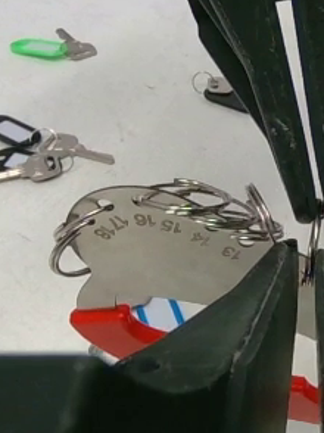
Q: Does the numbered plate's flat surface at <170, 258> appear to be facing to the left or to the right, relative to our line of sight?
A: left
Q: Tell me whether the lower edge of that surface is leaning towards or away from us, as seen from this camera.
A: away
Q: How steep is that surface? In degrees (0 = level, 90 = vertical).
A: 86°
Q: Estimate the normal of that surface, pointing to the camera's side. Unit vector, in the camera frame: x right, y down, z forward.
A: [-0.27, 0.68, -0.68]
